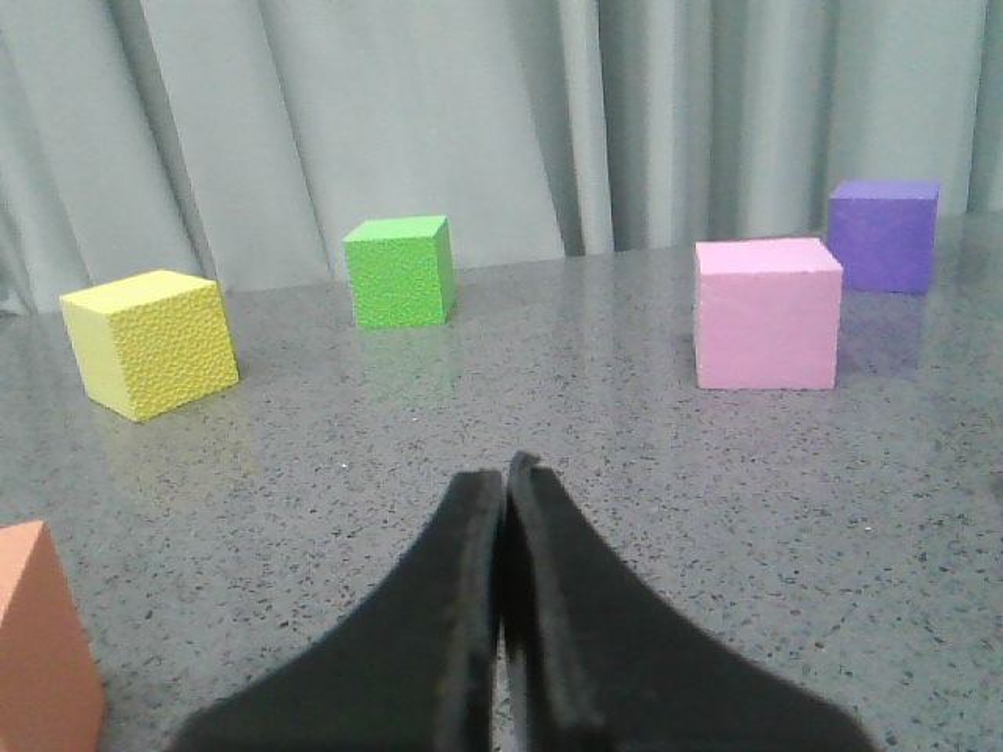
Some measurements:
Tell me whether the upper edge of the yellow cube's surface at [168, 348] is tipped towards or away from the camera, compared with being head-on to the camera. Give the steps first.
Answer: Normal (right, down, forward): [0.75, 0.20, -0.63]
Result: Towards the camera
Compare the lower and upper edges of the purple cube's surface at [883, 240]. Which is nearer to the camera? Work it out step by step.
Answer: Normal (right, down, forward): [-0.51, 0.37, -0.78]
Result: The upper edge
